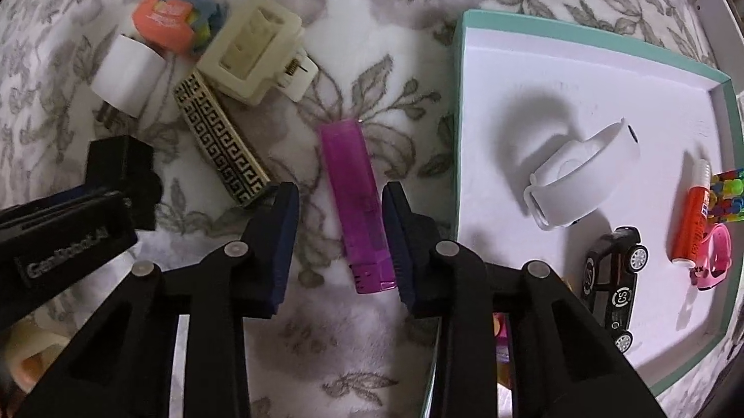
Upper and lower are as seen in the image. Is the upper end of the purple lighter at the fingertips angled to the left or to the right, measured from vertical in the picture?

left

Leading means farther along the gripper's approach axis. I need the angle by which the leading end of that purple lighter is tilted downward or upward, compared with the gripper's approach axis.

up by 55 degrees

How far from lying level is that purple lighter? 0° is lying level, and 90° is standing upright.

0 degrees

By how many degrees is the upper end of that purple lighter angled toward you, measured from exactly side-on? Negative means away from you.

-2

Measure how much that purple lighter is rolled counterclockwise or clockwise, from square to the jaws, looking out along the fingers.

CCW by 15 degrees

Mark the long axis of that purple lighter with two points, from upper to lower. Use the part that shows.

337,121 and 377,292

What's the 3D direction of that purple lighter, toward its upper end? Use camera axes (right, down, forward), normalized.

[-0.24, -0.97, 0.02]

